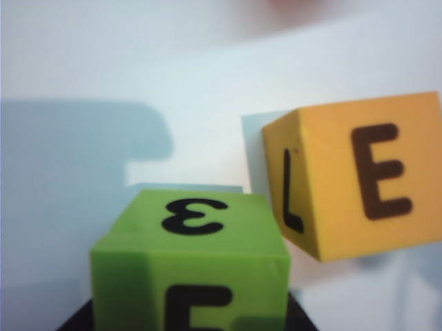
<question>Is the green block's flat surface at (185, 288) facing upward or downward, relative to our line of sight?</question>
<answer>Downward.</answer>
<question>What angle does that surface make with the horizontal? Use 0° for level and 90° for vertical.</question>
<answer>14 degrees.</answer>
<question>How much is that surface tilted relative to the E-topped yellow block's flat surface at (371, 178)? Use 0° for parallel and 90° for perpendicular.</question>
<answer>16 degrees.</answer>
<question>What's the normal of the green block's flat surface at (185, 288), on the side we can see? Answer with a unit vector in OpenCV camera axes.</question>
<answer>x=0.01, y=0.19, z=-0.98</answer>
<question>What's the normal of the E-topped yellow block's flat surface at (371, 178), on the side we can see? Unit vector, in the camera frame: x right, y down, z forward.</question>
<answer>x=0.10, y=-0.06, z=-0.99</answer>
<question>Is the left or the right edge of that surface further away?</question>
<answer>The right edge.</answer>
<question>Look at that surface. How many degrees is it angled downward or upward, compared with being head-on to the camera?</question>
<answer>Upward by 2 degrees.</answer>
